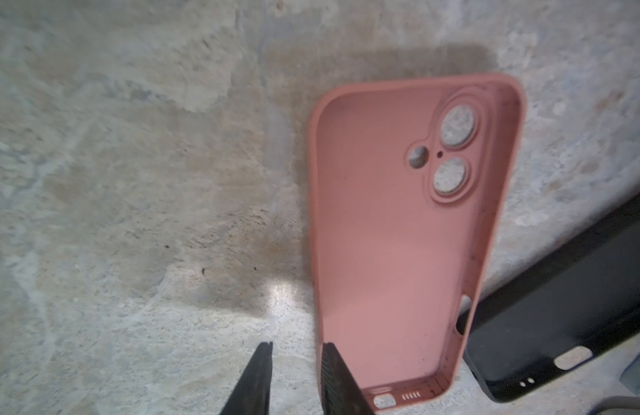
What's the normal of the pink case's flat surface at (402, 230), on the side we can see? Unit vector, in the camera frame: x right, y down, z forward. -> (0.22, 0.31, -0.92)
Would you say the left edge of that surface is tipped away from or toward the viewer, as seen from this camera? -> Toward.
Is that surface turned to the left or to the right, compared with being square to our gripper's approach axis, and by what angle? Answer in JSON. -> {"direction": "right", "degrees": 7}
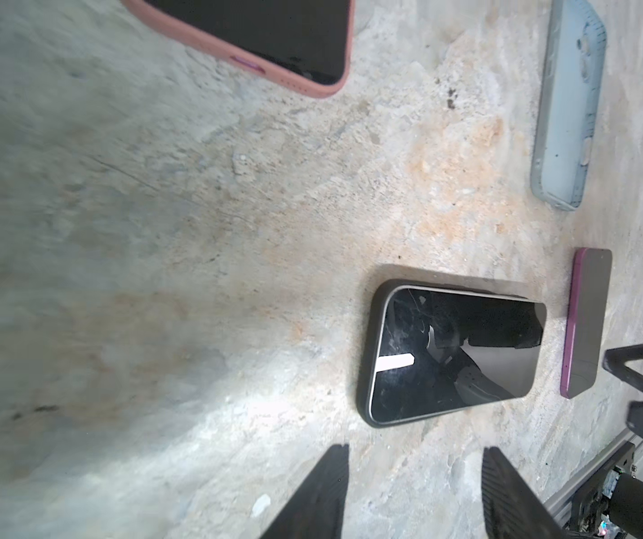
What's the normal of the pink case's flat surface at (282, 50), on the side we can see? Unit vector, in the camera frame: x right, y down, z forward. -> (0.35, 0.13, -0.93)
